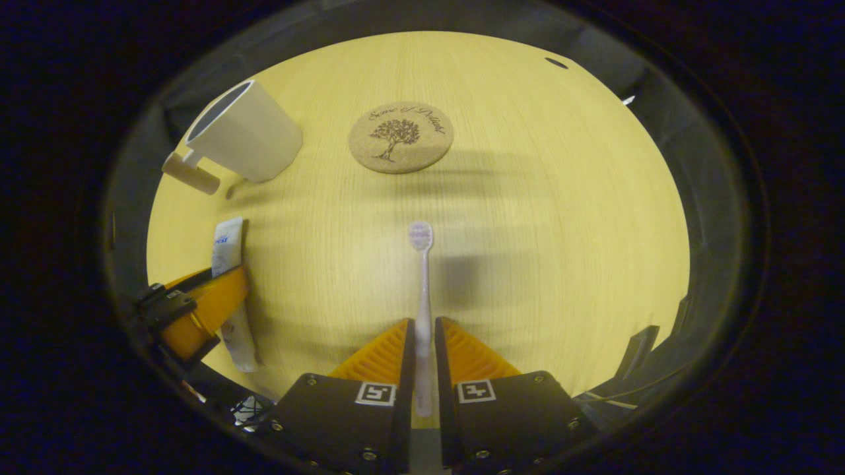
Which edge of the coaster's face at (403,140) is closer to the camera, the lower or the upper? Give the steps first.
Normal (right, down, forward): x=-0.01, y=-0.16, z=-0.99
Result: lower
